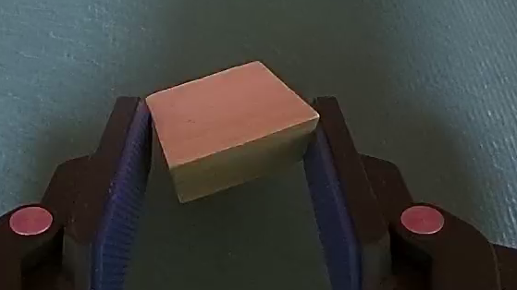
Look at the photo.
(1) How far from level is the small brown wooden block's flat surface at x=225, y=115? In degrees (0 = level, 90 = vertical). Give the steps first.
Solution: Normal (right, down, forward): (-0.11, -0.75, -0.65)
Up: (0.10, -0.43, -0.90)
Result: 26°
